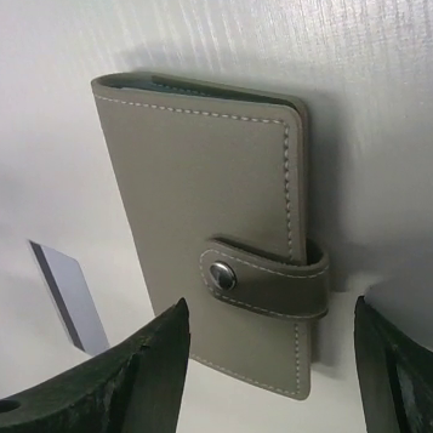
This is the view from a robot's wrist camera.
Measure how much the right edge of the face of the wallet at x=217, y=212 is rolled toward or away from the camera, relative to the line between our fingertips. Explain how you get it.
Normal (right, down, forward): [-0.62, 0.43, -0.65]
Line between the fingertips: [0.99, -0.02, -0.15]
Result: Toward by 31°.

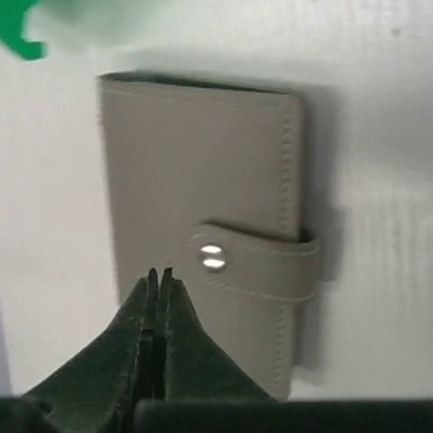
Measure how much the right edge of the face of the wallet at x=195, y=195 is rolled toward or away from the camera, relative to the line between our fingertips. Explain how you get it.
Normal (right, down, forward): [-0.56, 0.33, -0.76]
Line between the fingertips: [1.00, -0.01, 0.05]
Result: Toward by 37°.

